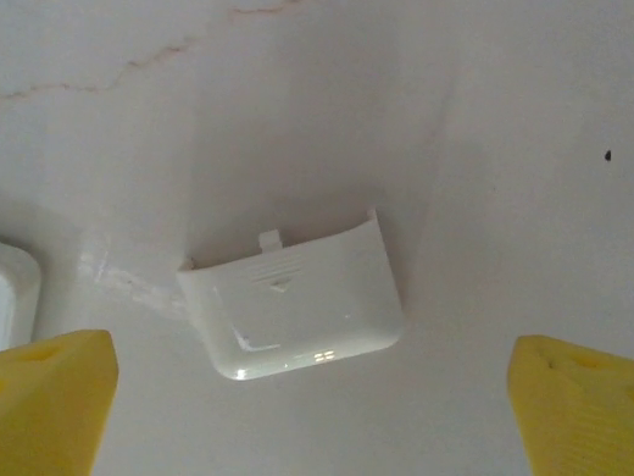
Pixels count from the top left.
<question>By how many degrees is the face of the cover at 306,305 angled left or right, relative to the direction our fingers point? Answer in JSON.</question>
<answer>{"direction": "right", "degrees": 4}</answer>
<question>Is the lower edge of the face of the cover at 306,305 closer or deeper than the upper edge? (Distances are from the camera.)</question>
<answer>Deeper.</answer>
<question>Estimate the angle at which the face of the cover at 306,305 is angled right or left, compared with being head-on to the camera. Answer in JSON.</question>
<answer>{"direction": "right", "degrees": 4}</answer>
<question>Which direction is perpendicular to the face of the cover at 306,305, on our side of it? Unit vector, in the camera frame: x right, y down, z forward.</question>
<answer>(0.08, 0.31, -0.95)</answer>
